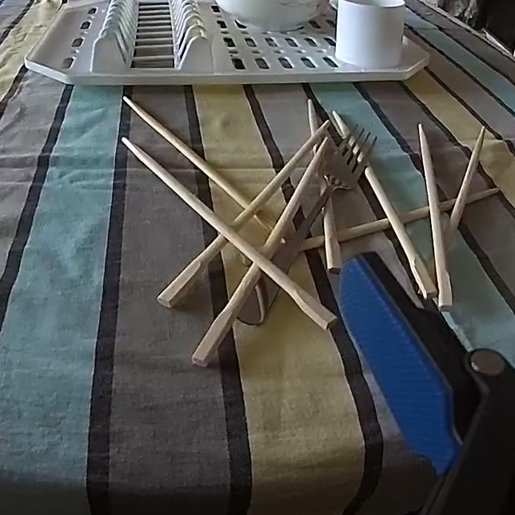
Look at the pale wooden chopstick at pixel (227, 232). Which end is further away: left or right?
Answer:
The left end
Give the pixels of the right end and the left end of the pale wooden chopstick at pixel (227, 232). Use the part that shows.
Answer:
(333, 323) and (122, 138)
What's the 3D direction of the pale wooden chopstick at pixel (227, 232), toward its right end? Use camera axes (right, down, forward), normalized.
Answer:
x=0.62, y=0.55, z=-0.56
